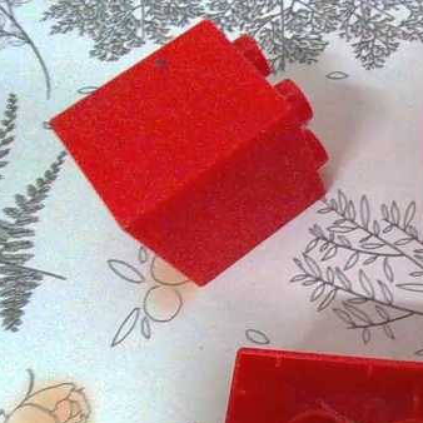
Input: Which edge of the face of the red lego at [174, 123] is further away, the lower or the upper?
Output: The upper edge.
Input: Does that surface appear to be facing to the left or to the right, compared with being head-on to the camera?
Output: To the left.
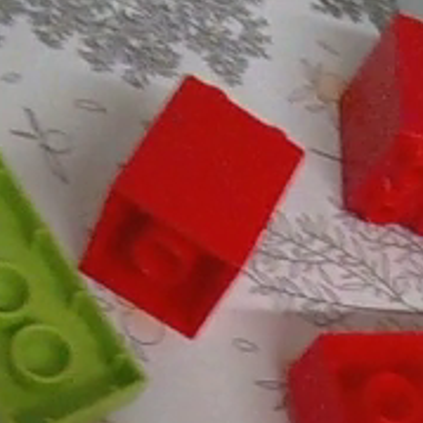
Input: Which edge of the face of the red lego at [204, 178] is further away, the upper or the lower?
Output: The upper edge.
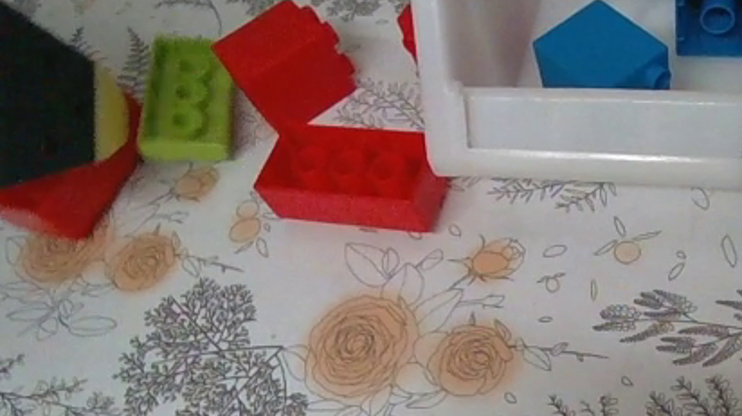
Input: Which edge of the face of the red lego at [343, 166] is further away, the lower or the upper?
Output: The upper edge.
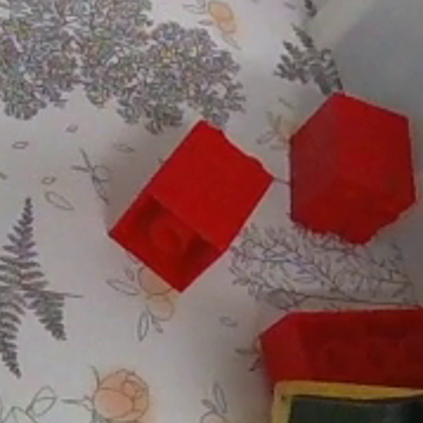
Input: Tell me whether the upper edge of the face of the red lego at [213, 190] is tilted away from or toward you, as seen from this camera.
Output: Away from me.
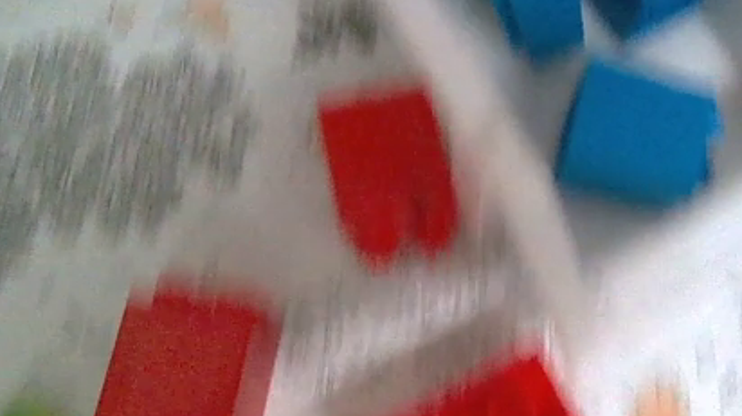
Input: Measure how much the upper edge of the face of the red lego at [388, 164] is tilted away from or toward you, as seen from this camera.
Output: Away from me by 17°.
